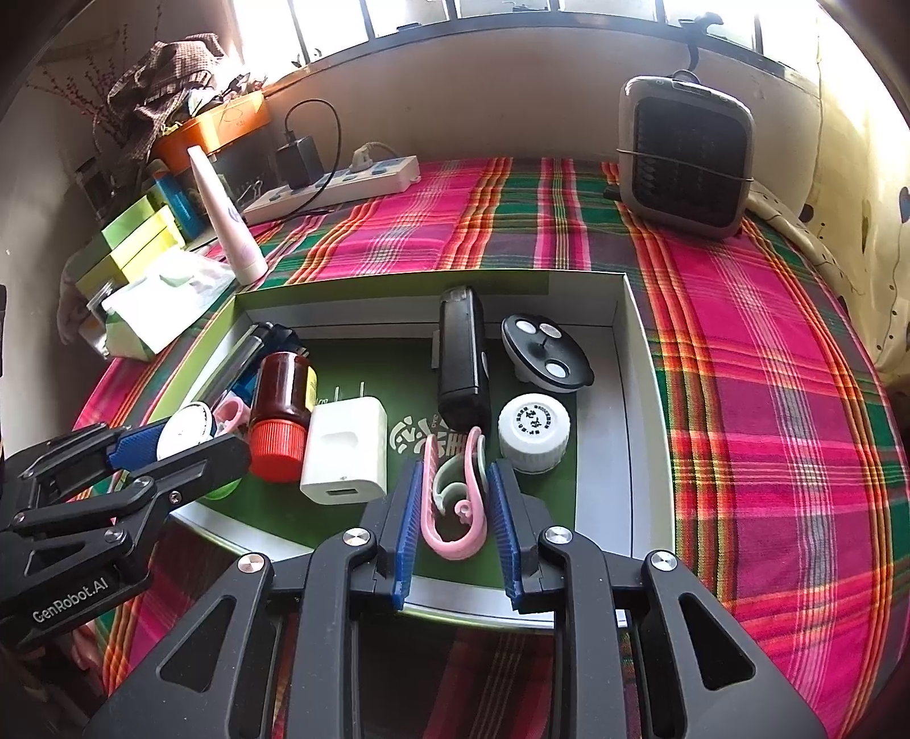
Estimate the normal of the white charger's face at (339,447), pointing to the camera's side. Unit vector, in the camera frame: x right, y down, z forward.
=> [-0.12, -0.66, -0.74]
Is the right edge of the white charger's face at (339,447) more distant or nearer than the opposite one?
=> Nearer
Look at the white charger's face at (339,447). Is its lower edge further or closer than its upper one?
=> Closer
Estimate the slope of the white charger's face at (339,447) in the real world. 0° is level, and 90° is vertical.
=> 2°
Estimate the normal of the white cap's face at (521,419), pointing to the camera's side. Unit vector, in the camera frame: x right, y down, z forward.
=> [-0.15, -0.63, -0.76]
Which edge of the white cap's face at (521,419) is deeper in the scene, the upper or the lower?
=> The upper edge
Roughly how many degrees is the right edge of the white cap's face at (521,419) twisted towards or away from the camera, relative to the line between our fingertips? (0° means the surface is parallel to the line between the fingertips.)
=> Towards the camera by 9°
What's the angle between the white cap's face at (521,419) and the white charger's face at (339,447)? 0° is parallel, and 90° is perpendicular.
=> 3°
